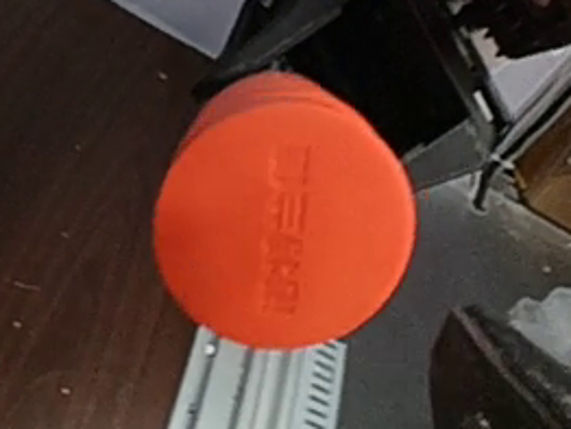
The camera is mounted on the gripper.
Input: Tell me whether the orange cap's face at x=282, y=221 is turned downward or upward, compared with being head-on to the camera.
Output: downward
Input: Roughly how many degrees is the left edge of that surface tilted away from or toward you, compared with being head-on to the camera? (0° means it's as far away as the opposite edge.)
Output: 0 degrees
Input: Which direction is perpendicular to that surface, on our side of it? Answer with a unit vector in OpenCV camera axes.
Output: [0.01, 0.28, -0.96]
